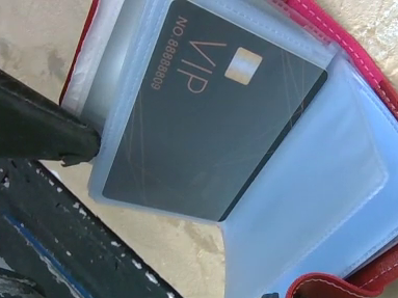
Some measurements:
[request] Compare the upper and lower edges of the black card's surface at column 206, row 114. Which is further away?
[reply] The lower edge.
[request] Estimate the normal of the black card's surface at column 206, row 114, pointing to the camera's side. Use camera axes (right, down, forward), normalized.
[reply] (0.07, 0.67, -0.74)
